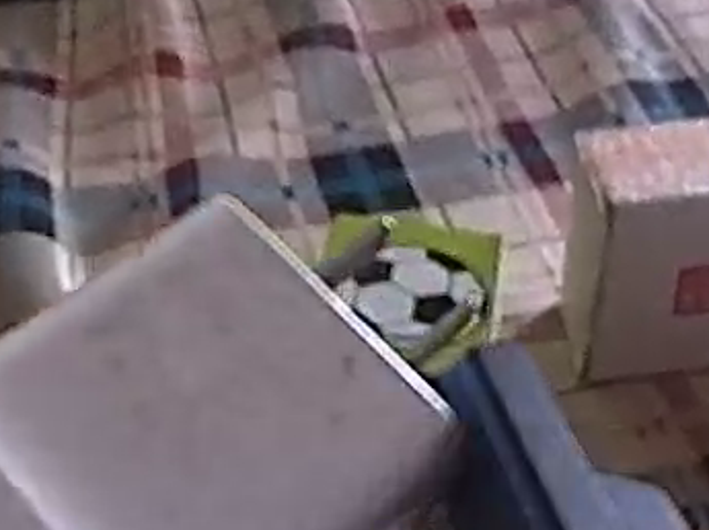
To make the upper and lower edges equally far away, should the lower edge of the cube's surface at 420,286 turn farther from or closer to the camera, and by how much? turn it 50 degrees farther from the camera
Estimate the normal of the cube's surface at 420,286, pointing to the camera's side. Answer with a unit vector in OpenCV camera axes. [0.05, -0.78, -0.63]
